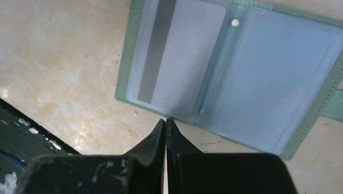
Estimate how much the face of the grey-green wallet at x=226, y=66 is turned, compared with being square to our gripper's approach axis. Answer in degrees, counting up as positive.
34
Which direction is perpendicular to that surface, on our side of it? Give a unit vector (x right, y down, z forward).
(-0.24, 0.25, -0.94)
